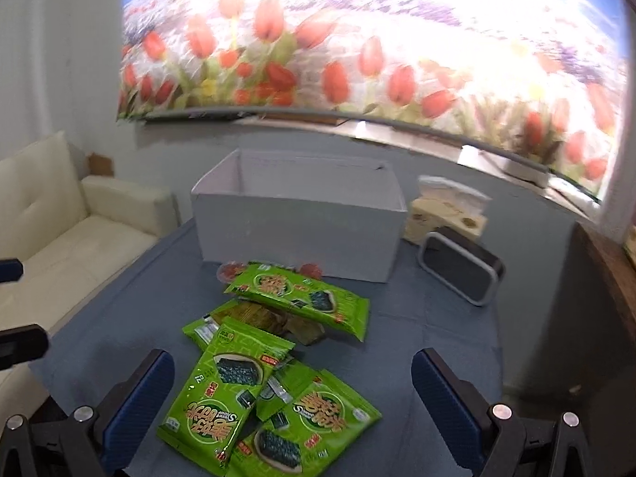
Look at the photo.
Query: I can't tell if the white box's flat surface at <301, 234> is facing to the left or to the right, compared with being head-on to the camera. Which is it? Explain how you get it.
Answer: Normal (right, down, forward): x=-0.09, y=0.54, z=-0.84
Result: left
